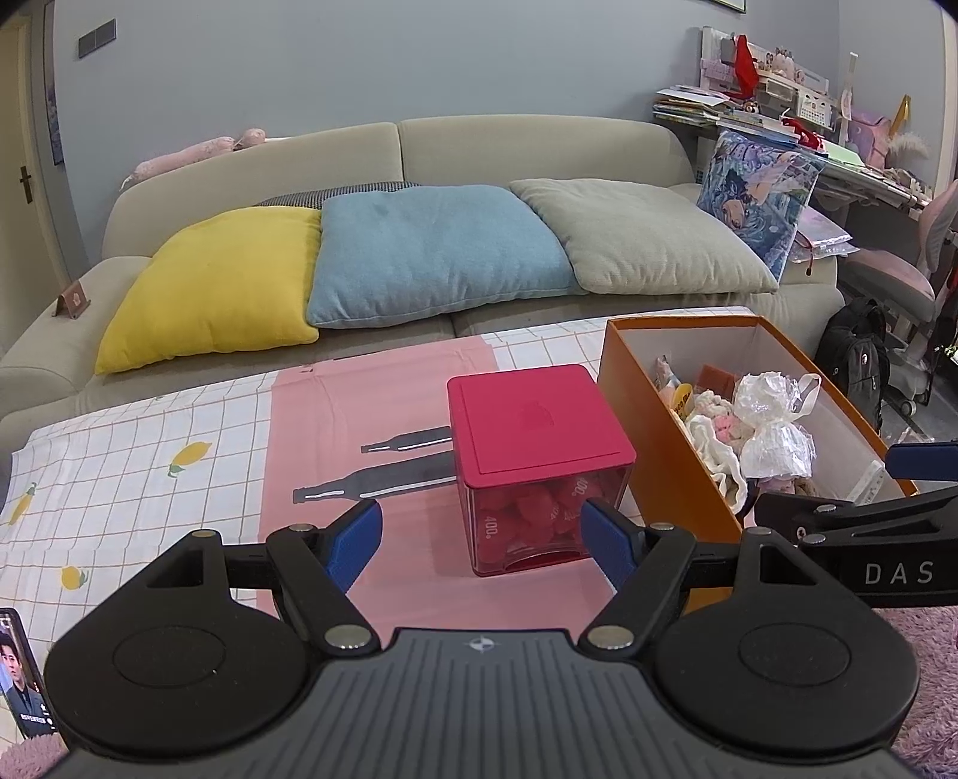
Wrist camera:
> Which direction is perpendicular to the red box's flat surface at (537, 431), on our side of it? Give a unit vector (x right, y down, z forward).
[-0.01, -0.78, -0.63]
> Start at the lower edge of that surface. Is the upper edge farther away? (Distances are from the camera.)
Yes
